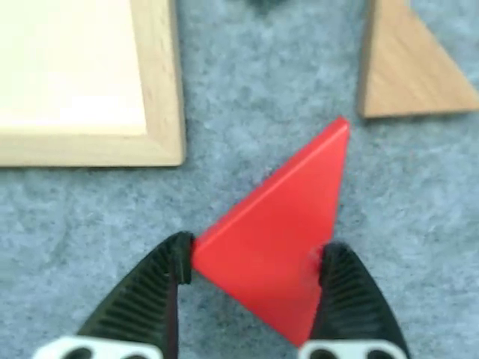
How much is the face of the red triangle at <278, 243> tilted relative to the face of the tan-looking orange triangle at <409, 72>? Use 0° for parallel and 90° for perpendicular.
3°.

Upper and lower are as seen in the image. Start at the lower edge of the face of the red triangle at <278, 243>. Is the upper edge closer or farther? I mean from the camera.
Closer.

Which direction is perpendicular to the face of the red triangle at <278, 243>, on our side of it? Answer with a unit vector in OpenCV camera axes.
x=0.01, y=0.41, z=-0.91

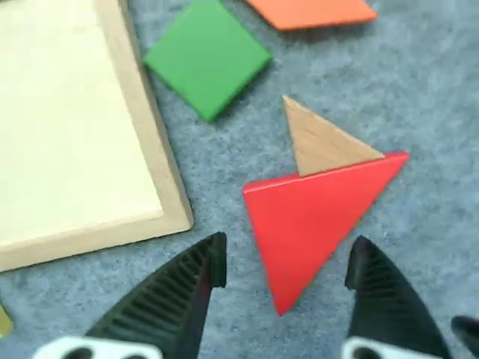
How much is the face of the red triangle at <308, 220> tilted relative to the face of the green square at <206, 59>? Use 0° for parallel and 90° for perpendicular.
2°.

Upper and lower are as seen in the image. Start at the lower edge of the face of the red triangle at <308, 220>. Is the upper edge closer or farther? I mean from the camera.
Closer.

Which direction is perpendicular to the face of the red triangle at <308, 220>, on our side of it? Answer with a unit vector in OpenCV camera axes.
x=-0.10, y=0.34, z=-0.94

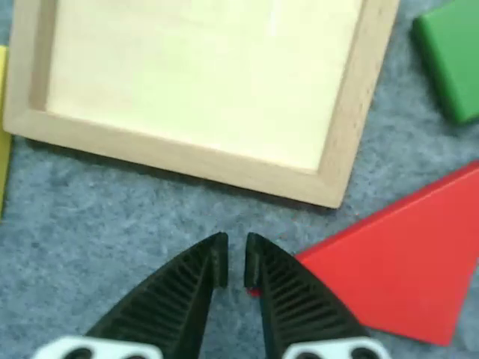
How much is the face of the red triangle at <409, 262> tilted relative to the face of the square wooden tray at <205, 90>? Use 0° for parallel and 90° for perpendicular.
2°.

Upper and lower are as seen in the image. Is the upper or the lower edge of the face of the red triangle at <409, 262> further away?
Lower.

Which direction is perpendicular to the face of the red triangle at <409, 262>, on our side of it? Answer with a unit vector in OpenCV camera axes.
x=-0.11, y=0.15, z=-0.98

